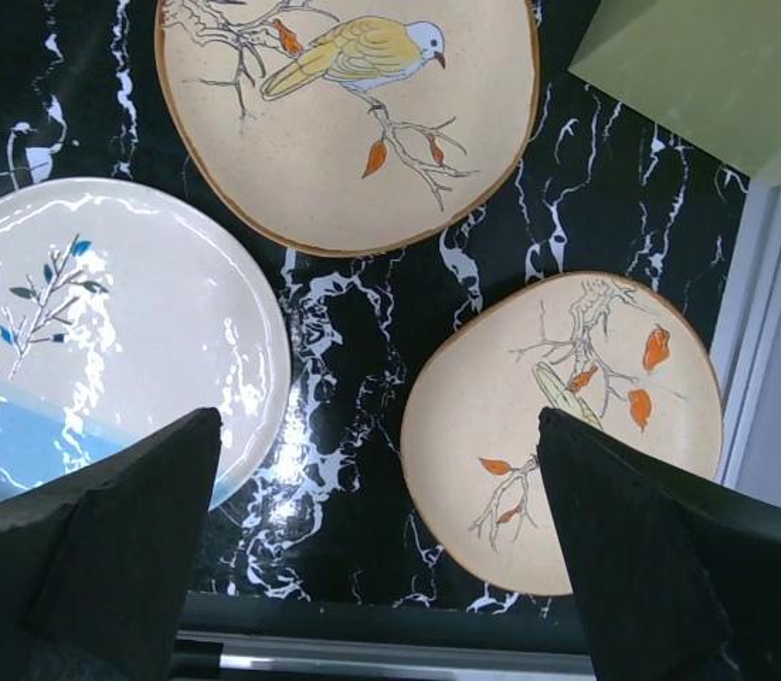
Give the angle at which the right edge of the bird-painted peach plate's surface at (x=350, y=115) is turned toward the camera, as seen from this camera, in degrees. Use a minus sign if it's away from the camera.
-4
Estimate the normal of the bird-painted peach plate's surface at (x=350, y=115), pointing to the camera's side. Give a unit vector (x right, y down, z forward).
x=0.13, y=0.13, z=-0.98
